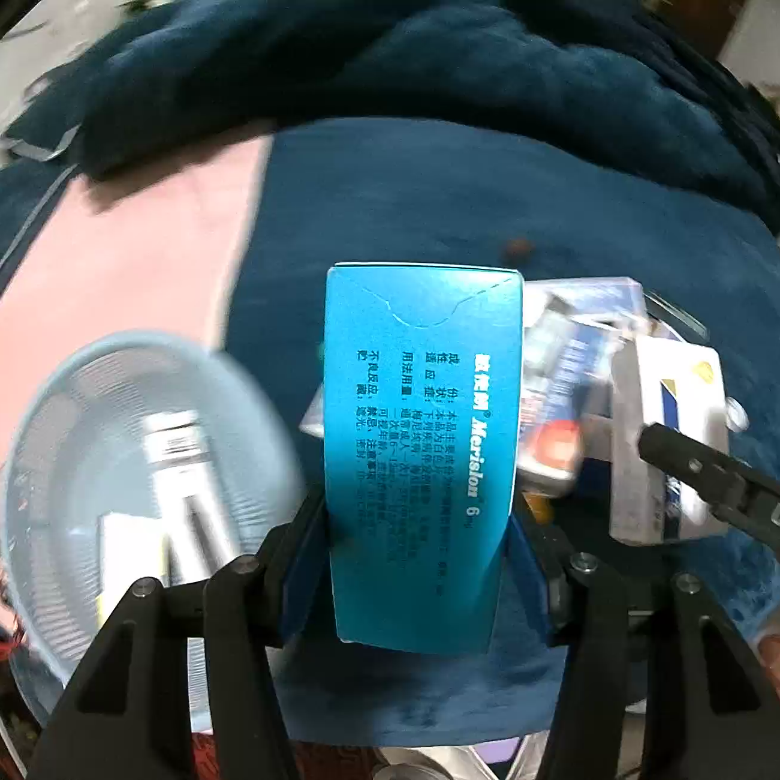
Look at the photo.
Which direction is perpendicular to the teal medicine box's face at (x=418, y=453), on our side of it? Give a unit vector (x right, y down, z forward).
(-0.18, 0.05, -0.98)

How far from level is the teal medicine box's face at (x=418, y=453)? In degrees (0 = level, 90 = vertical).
28 deg

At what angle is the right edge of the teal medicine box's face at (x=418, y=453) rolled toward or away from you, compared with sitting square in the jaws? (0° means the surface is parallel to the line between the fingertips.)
toward by 6 deg

